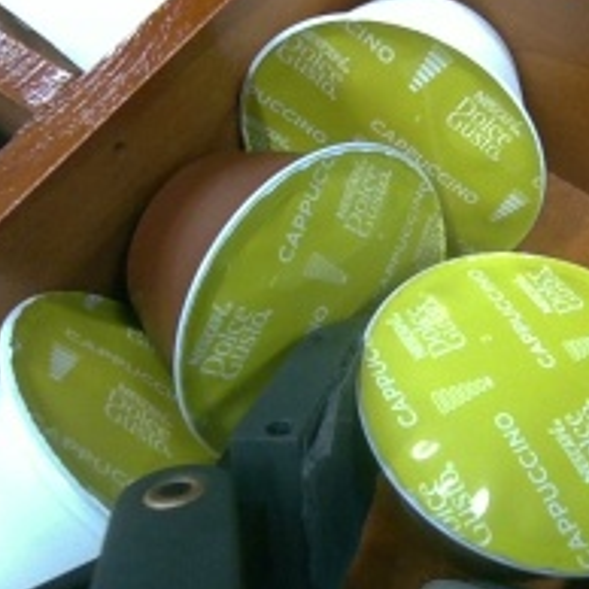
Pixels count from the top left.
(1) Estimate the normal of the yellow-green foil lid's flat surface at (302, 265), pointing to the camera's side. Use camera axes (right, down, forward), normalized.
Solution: x=0.60, y=0.26, z=-0.76
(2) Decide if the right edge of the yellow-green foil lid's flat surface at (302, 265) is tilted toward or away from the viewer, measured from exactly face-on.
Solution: away from the viewer
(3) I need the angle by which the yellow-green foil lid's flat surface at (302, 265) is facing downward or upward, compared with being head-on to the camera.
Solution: downward by 17 degrees
